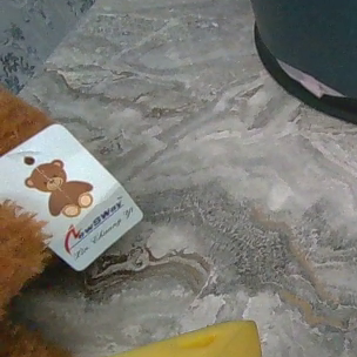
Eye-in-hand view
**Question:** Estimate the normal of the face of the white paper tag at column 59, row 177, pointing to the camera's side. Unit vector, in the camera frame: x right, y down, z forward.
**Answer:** [0.23, -0.12, -0.96]

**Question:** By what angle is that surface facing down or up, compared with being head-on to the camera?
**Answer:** 7° up

